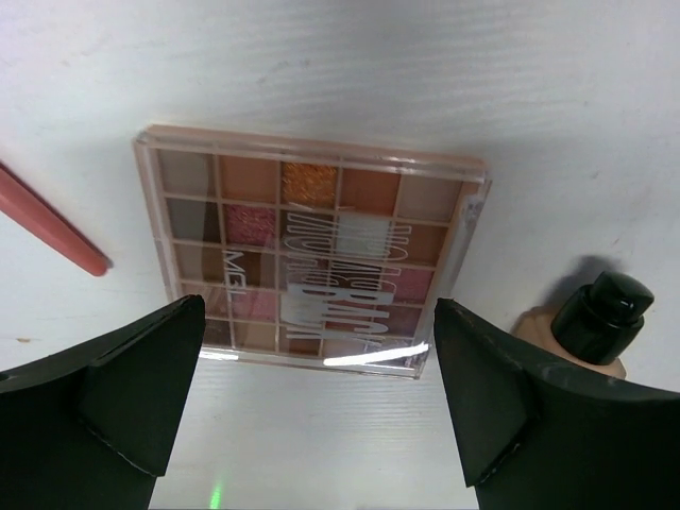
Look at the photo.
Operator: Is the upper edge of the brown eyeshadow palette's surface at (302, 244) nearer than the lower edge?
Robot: yep
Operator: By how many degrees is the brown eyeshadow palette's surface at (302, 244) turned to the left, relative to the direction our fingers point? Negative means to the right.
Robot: 3
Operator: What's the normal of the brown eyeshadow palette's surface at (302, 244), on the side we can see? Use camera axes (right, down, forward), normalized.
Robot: [-0.04, 0.61, -0.79]
